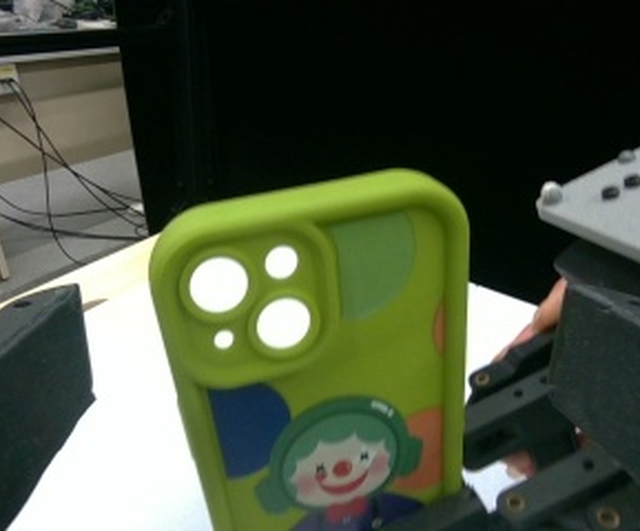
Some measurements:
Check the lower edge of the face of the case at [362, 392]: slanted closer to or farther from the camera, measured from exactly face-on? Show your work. Normal (right, down, forward): x=0.28, y=0.37, z=-0.89
Result: farther
